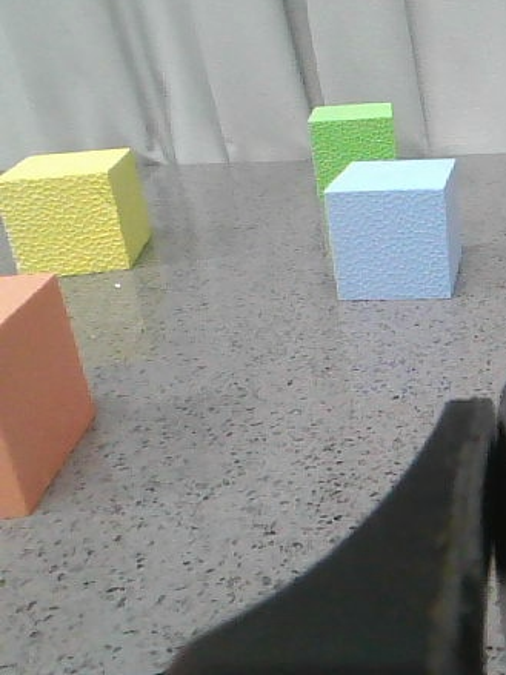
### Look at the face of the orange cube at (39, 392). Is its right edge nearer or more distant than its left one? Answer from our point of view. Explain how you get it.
Normal (right, down, forward): (0.97, -0.07, -0.23)
Result: more distant

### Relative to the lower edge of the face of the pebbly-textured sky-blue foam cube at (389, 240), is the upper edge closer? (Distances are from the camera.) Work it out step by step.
Normal (right, down, forward): (-0.32, 0.46, -0.83)
Result: yes

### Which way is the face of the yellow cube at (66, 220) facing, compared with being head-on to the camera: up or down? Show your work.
Normal (right, down, forward): (-0.04, 0.45, -0.89)
Result: down

